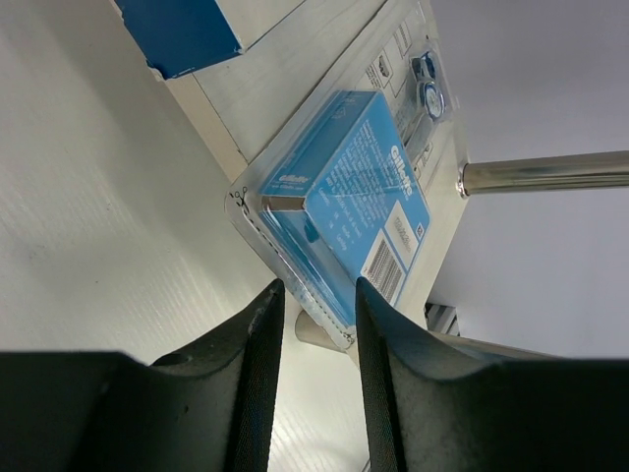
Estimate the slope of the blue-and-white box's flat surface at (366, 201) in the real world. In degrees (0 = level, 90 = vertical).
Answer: 1 degree.
